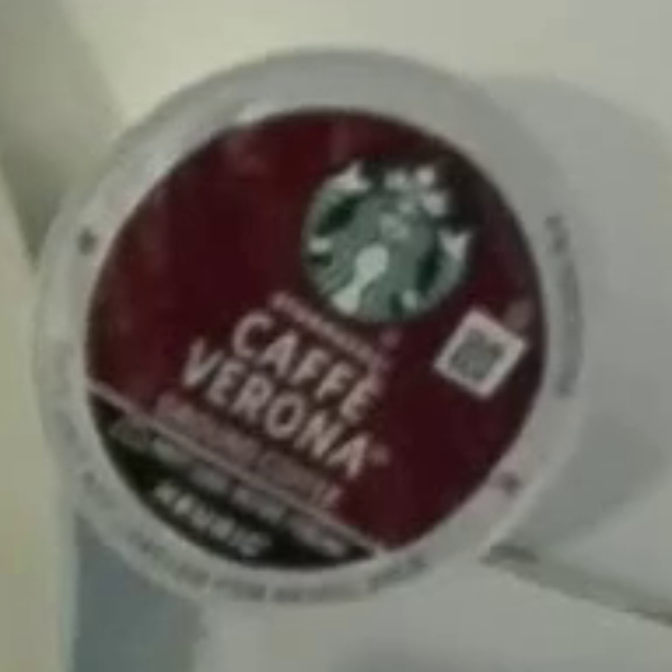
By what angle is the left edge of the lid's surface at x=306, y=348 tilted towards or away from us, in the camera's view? 7° towards.
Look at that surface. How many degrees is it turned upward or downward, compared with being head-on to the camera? 16° down.
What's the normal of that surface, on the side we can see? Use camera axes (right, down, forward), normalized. x=0.13, y=0.26, z=-0.96
